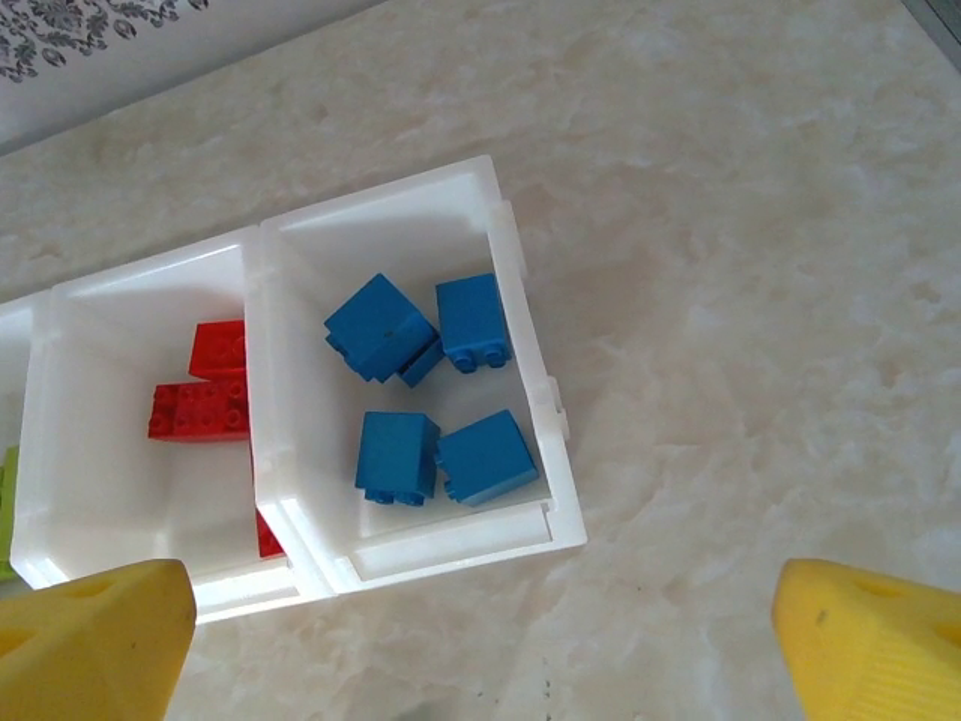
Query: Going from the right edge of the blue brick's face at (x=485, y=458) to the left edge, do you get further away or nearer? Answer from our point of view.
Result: Further away
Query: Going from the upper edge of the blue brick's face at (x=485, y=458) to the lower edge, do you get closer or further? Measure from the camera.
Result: Closer
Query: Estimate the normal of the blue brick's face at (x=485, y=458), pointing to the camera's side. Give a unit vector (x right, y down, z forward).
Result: (-0.20, -0.31, -0.93)
